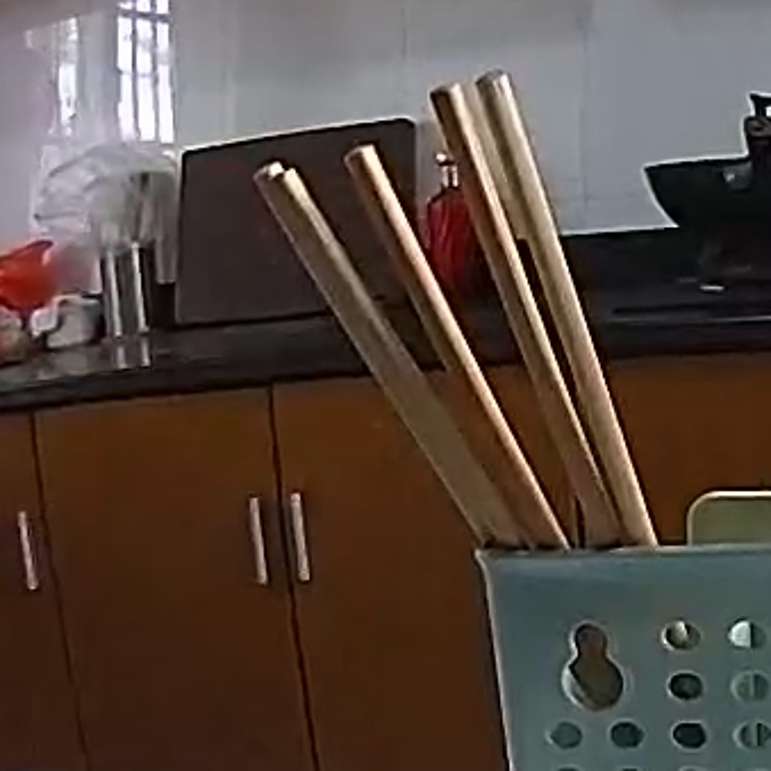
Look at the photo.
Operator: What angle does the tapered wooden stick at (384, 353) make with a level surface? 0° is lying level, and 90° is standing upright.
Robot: 61 degrees
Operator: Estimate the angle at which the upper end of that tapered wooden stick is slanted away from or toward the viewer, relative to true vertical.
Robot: 12 degrees toward
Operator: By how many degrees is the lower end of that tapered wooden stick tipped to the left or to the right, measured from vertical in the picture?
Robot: 32 degrees right
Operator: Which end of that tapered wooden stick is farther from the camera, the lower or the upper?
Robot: lower
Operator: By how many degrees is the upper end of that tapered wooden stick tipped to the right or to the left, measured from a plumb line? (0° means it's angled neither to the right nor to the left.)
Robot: 27 degrees left
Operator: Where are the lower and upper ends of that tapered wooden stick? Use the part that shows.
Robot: (505, 543) and (266, 163)
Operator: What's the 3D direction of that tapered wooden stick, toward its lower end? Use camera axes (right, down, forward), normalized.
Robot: [0.53, 0.81, 0.26]
